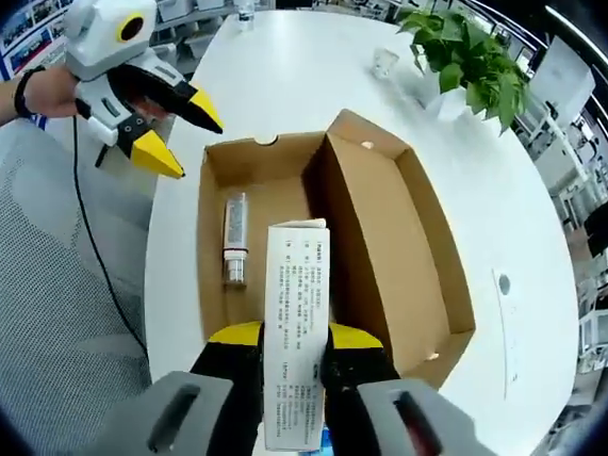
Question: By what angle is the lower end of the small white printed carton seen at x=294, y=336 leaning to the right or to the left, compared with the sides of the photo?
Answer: to the left by 3°

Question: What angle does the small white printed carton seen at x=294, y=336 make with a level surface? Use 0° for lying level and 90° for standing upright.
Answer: 9°

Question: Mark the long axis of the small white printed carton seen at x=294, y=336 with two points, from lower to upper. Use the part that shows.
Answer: x=288, y=450 and x=300, y=218

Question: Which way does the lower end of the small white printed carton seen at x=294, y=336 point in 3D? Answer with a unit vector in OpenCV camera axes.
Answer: [-0.04, 0.96, -0.27]

